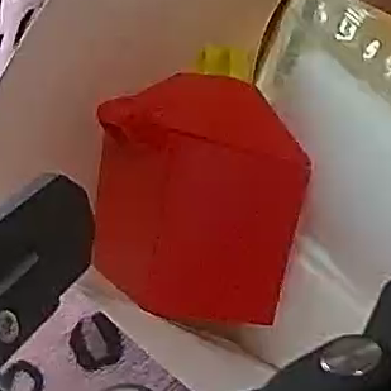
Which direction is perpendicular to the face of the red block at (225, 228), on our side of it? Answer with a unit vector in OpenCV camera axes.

[0.41, 0.19, -0.89]

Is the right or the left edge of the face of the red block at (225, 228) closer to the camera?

Left

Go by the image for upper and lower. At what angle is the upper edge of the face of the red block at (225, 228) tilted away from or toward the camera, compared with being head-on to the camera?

14° toward

